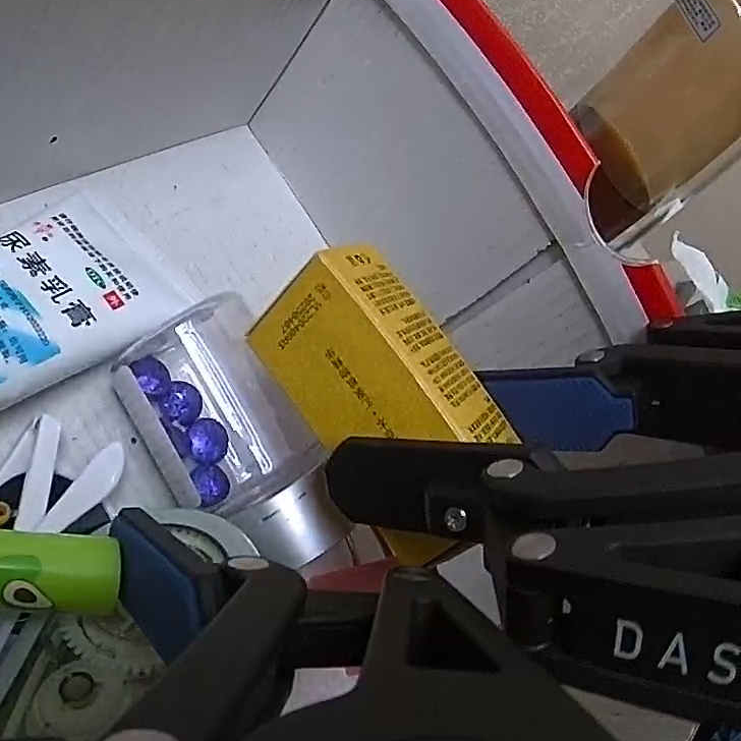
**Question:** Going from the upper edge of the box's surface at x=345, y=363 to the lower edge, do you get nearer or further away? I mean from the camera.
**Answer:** Further away.

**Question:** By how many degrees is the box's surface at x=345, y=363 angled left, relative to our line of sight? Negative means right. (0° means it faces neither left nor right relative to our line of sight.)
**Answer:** 36

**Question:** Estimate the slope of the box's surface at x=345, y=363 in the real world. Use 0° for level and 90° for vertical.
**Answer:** 83 degrees.

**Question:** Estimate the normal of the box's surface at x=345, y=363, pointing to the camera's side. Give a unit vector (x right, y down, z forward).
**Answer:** (-0.53, 0.33, -0.78)

